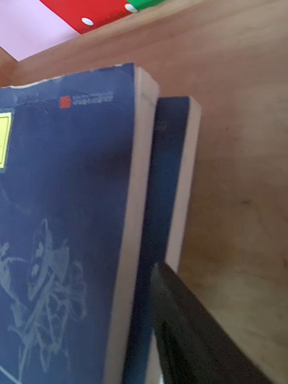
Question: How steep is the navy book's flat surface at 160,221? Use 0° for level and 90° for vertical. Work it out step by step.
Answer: Normal (right, down, forward): [-0.27, -0.16, -0.95]
Up: [-0.45, -0.30, -0.84]
Result: 14°

